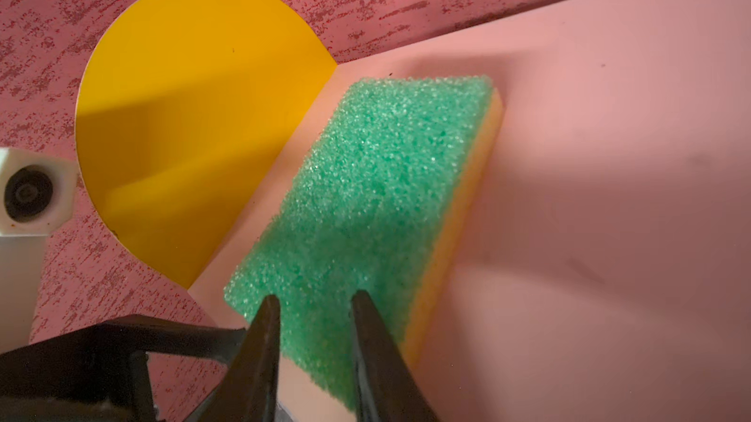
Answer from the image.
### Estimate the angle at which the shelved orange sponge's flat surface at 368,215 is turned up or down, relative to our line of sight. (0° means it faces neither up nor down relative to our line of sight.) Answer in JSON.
{"direction": "up", "degrees": 29}

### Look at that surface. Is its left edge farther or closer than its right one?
farther

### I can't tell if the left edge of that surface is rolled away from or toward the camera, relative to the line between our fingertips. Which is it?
away

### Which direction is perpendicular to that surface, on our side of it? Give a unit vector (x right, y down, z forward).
[-0.39, -0.46, -0.80]

